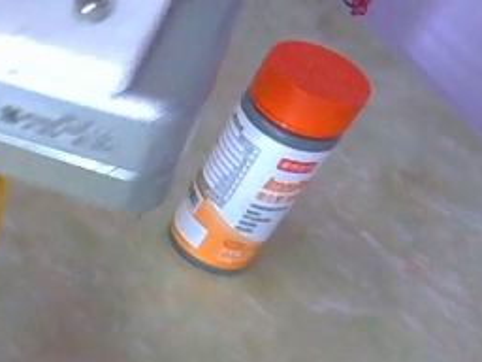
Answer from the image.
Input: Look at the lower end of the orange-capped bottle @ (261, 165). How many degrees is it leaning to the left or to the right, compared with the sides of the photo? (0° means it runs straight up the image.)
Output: 32° left
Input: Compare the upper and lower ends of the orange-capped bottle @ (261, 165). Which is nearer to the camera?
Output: Upper
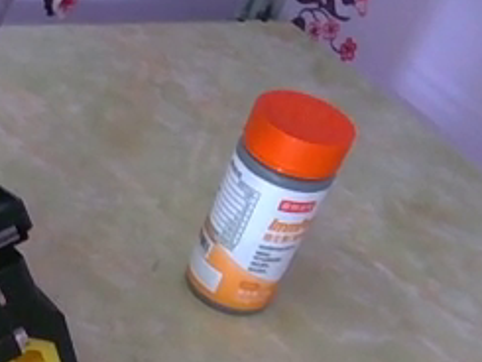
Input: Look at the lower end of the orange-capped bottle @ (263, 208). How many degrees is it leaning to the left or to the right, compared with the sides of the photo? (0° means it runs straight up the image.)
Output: 24° left
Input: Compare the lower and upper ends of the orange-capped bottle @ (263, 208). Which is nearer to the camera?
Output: Upper
